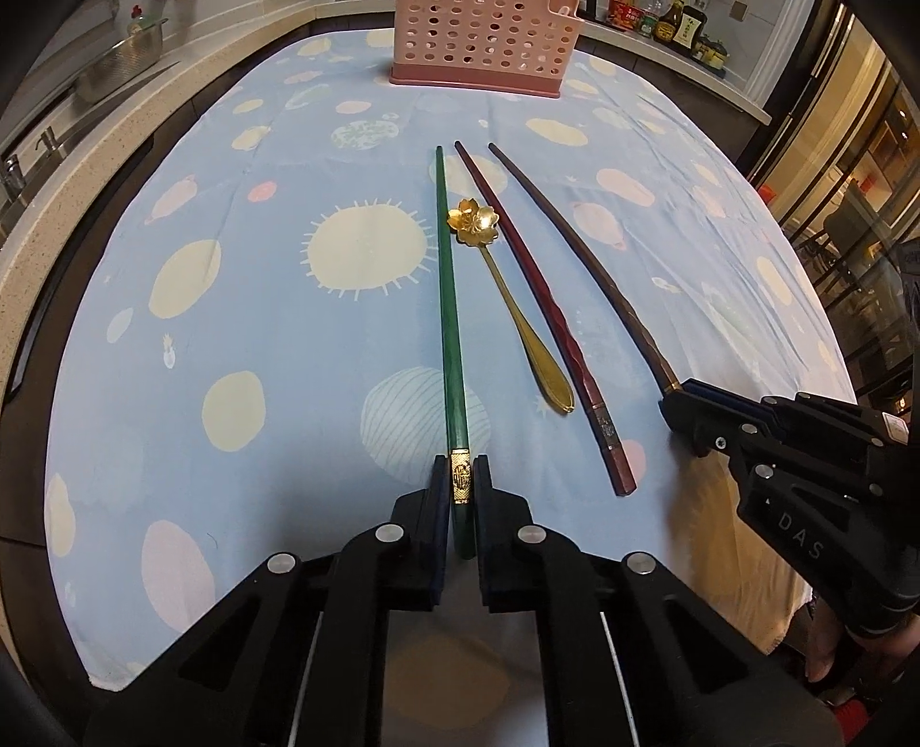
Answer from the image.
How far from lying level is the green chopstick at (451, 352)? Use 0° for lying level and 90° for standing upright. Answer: 2 degrees
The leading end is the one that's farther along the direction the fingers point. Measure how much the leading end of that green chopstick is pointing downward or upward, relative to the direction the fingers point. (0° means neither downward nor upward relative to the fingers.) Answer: Up by 50 degrees
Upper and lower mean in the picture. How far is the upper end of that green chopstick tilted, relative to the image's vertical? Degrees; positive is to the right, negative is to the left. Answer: -4
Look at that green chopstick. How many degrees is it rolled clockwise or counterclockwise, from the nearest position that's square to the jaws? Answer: CCW by 5 degrees
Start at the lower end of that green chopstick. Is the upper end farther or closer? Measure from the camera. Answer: Farther
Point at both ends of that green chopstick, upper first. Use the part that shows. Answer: (438, 146) and (466, 559)
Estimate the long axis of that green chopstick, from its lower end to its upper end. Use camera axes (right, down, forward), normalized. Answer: [-0.07, -0.91, 0.42]
